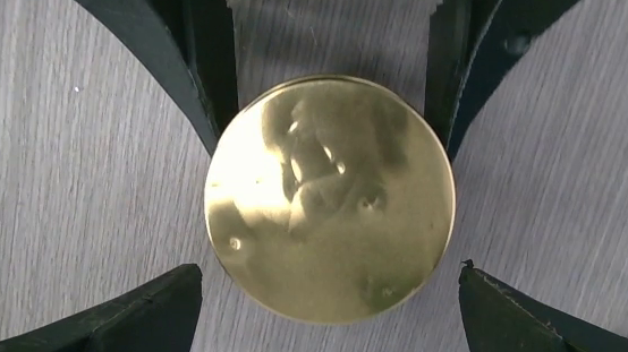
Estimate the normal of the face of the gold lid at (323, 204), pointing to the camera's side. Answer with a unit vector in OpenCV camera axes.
(0.02, 0.13, -0.99)
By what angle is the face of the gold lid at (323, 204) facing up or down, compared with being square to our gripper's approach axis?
up by 36°
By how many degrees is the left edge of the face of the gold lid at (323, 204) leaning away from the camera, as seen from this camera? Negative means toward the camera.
-2
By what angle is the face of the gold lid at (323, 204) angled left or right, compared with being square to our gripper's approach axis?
right by 5°
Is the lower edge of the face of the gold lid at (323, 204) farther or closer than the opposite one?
farther
